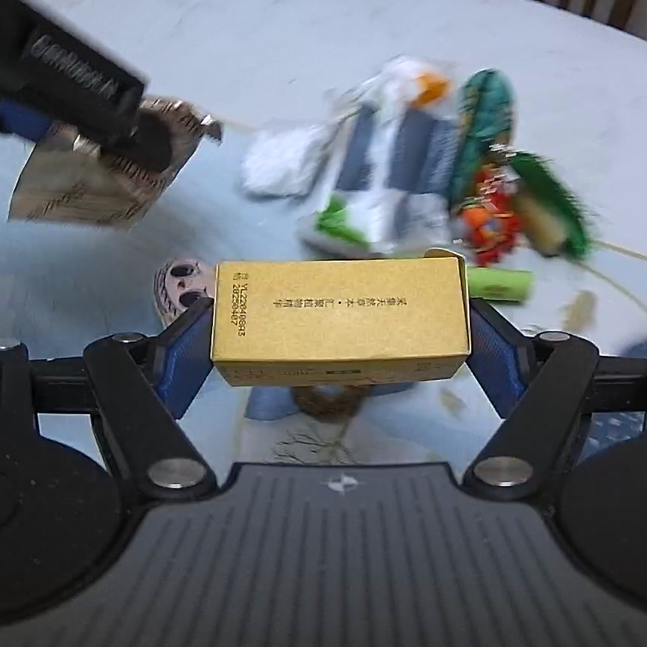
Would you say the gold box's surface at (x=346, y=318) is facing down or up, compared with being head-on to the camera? up
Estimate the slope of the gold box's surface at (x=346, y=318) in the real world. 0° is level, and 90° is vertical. 7°
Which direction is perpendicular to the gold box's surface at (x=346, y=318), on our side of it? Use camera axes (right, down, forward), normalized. (-0.02, -0.38, -0.92)
